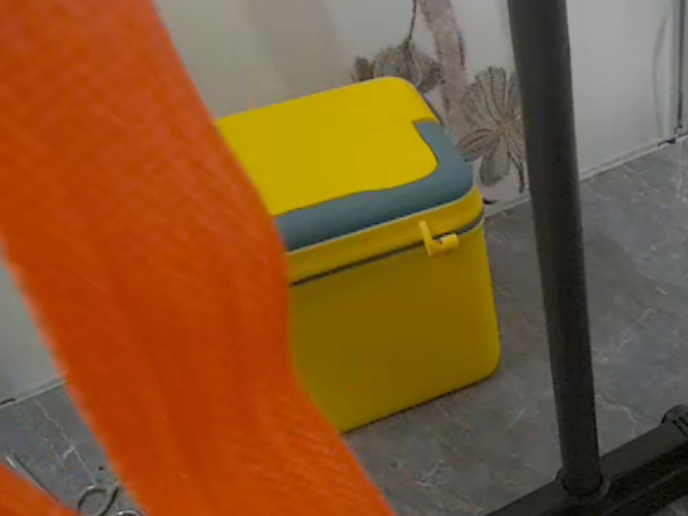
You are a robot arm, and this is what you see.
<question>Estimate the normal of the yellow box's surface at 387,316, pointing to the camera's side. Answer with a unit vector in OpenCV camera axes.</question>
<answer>(0.25, 0.53, -0.81)</answer>
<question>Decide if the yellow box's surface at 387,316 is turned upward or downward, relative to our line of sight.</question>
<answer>Down</answer>
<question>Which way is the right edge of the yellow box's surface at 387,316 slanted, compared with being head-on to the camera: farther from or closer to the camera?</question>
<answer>Farther</answer>
